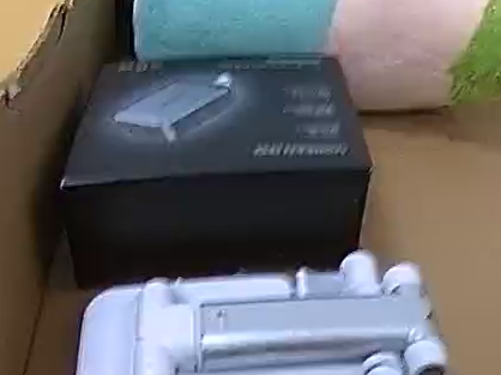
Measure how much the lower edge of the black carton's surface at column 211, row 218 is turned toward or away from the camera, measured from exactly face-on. 32° away from the camera
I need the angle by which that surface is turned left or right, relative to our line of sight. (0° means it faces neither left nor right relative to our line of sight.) 3° right
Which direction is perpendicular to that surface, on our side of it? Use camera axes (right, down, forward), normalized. [0.08, 0.49, -0.87]
